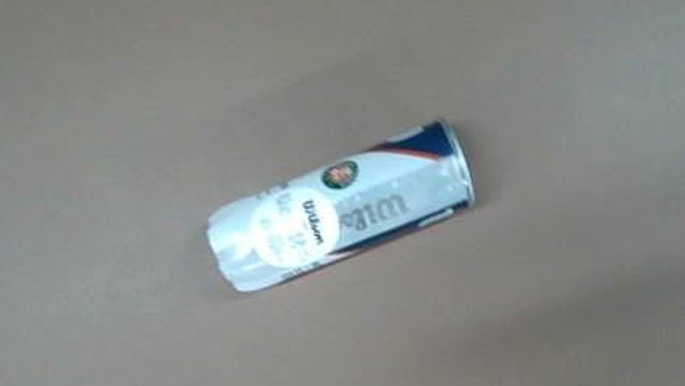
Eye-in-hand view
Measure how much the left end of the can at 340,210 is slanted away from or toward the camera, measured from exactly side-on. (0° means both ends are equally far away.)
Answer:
3° away from the camera.
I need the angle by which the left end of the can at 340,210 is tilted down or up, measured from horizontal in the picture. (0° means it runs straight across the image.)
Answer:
23° down.
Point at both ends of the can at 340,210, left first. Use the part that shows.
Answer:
217,261 and 465,158
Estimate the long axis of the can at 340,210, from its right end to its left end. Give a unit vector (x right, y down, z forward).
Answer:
x=-0.92, y=0.38, z=0.04
